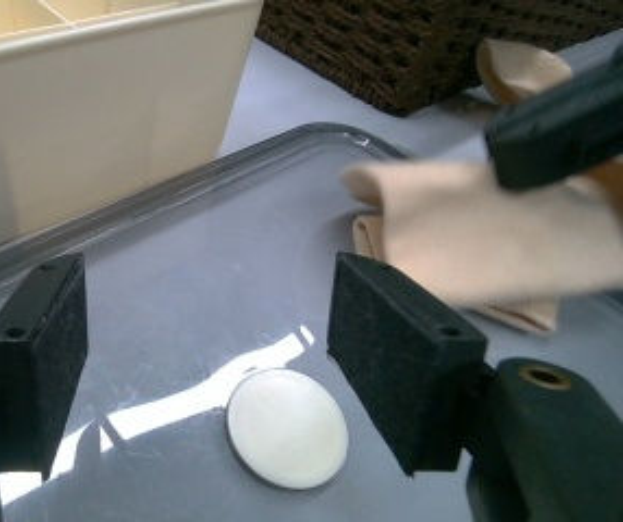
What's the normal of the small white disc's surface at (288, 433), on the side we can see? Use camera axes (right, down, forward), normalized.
[0.30, -0.64, -0.71]
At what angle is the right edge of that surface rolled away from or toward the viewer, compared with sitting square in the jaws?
Away from the viewer by 4 degrees.
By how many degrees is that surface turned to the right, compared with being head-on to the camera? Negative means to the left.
17
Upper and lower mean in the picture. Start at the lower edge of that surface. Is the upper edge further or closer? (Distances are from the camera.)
Further.
